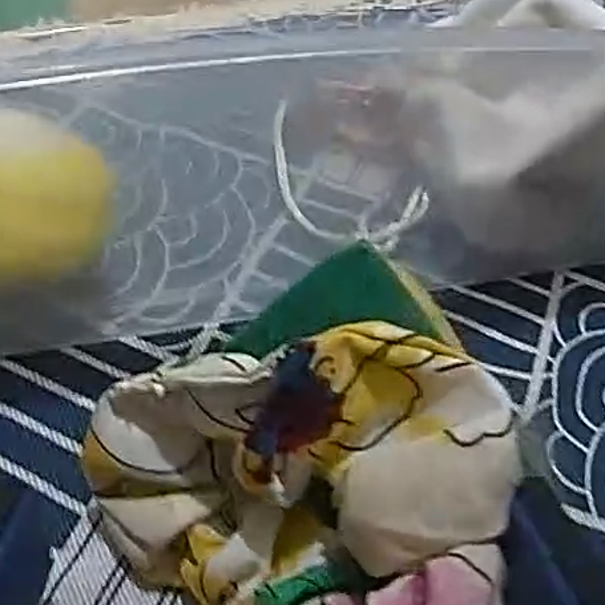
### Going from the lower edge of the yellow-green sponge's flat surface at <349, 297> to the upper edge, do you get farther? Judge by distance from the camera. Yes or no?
Yes

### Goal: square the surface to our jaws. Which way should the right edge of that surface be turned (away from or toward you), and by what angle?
Turn it away from me by 38°

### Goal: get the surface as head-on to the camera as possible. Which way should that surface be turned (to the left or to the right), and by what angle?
Turn it to the right by 36°

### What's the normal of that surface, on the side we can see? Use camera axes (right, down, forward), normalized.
[-0.58, -0.39, -0.72]

